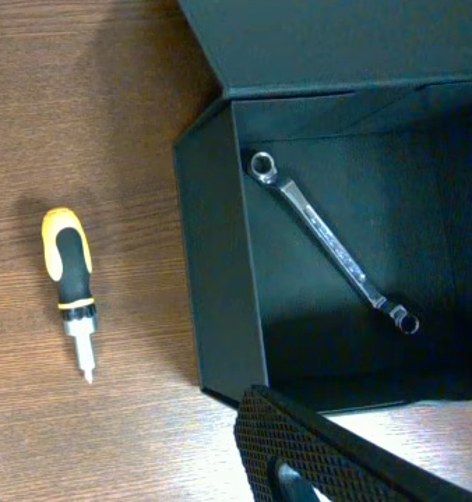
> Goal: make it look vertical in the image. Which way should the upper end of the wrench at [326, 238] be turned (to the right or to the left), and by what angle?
Turn it right by 40°.
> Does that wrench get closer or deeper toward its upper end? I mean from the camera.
Closer.
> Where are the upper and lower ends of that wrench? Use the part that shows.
[255, 152] and [407, 336]
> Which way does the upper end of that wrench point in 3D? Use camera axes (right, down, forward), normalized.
x=-0.58, y=-0.78, z=-0.23
